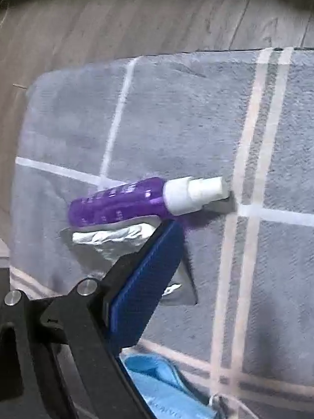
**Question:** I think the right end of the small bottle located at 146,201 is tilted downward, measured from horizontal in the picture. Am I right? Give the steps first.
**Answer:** Ends: right 228,187; left 66,212
Result: nope

